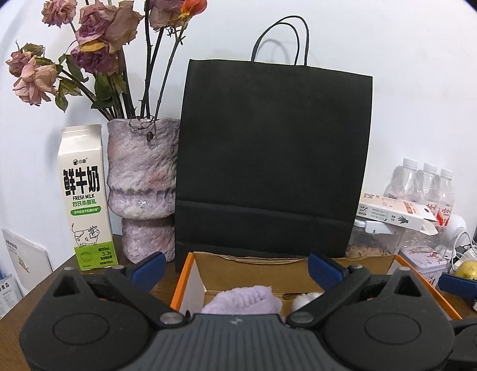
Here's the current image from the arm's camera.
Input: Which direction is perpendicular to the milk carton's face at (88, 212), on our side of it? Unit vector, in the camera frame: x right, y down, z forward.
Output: (0.52, 0.23, -0.82)
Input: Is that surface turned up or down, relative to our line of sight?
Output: down
